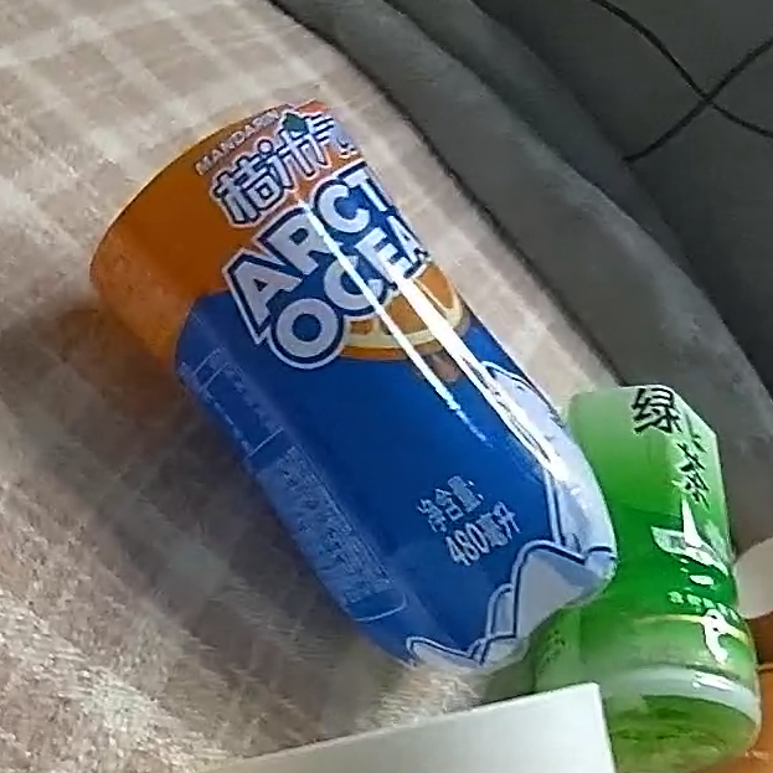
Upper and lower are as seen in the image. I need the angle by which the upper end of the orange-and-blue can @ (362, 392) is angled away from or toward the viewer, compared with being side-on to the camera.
away by 2°

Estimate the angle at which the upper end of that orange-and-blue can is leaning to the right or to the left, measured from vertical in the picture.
left by 36°

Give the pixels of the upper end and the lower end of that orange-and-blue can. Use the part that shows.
(185, 151) and (537, 642)

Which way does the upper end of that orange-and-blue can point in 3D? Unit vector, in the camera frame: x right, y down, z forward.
[-0.57, -0.82, 0.02]

